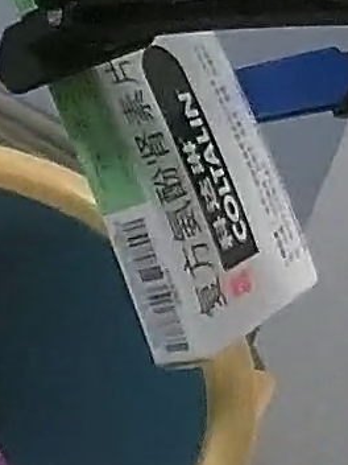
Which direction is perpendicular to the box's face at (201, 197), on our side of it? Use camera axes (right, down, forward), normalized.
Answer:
x=0.75, y=-0.21, z=-0.63
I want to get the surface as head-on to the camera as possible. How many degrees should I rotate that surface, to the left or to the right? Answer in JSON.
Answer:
{"turn": "left", "degrees": 52}
